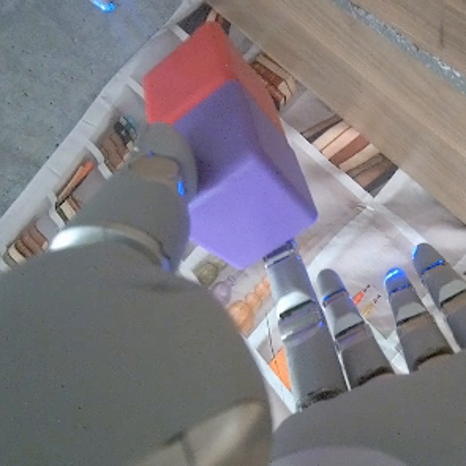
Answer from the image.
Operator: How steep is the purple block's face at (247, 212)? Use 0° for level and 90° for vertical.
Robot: 70°
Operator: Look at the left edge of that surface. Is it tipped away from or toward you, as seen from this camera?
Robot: Toward
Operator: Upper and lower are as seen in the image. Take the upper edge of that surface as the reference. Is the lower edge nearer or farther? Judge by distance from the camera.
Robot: Farther
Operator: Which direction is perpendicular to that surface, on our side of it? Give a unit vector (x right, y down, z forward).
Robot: (0.09, 0.69, -0.72)
